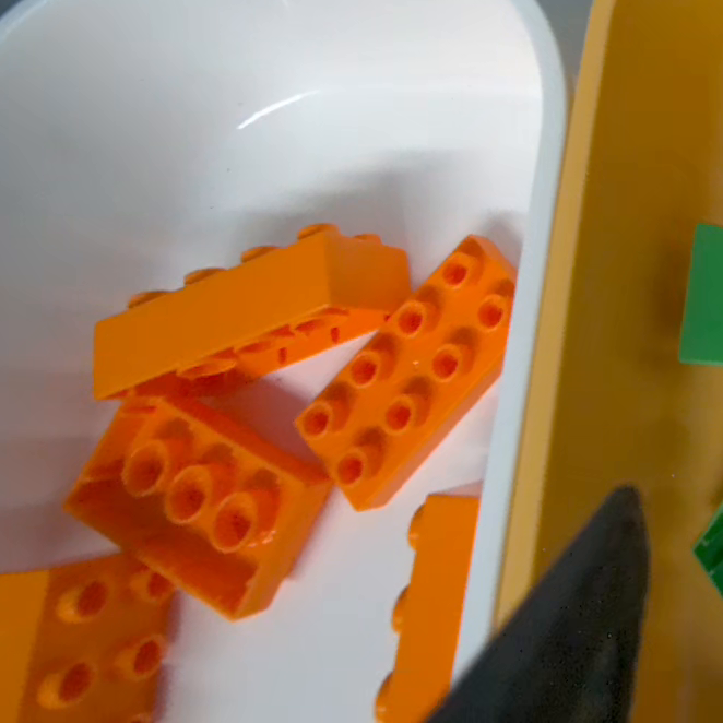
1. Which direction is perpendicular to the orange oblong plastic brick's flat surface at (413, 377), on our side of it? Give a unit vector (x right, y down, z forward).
(-0.59, -0.06, -0.80)
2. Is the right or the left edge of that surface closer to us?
Right.
